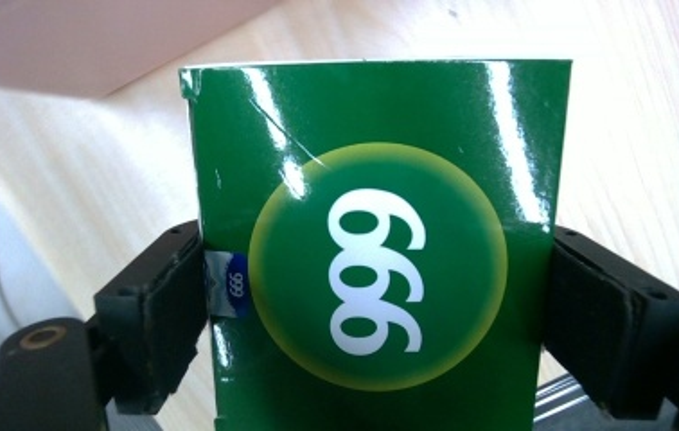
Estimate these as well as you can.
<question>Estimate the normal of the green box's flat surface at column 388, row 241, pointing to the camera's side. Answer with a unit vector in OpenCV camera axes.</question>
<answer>[-0.03, 0.19, -0.98]</answer>
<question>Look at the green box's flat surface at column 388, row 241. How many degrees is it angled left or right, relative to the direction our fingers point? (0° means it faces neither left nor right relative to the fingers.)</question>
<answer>left by 3°</answer>
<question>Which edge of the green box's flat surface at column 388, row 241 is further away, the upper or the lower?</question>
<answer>the lower edge</answer>
